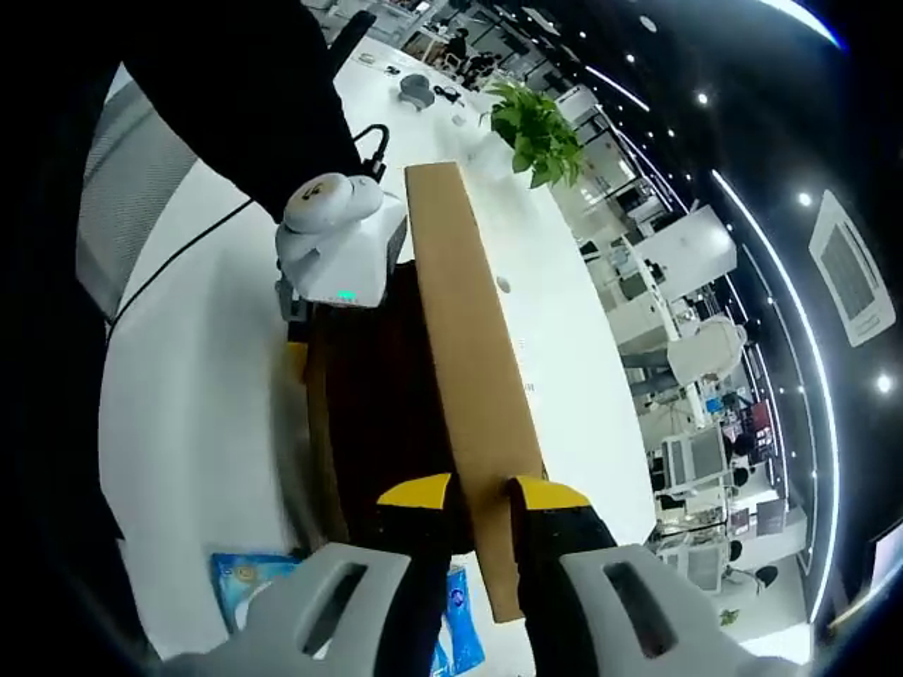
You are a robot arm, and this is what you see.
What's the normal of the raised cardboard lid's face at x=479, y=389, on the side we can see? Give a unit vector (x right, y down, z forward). [-0.05, -0.40, -0.92]
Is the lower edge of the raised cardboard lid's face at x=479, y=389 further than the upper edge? No.
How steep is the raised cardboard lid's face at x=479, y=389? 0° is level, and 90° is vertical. 41°.
